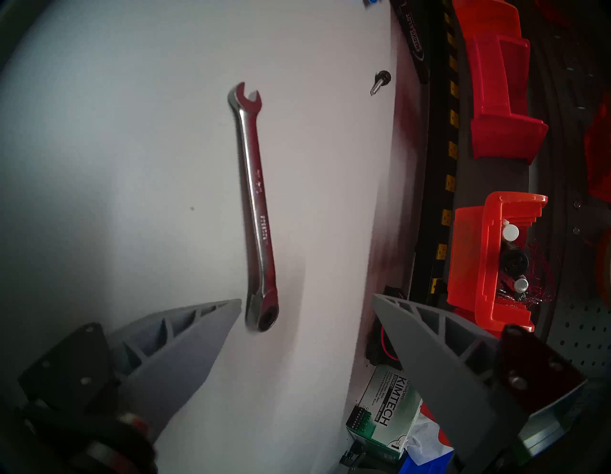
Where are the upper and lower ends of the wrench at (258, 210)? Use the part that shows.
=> (244, 82) and (273, 329)
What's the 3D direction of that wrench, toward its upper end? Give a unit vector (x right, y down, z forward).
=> x=-0.08, y=-0.97, z=-0.23
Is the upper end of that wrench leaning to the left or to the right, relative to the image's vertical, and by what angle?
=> left by 7 degrees
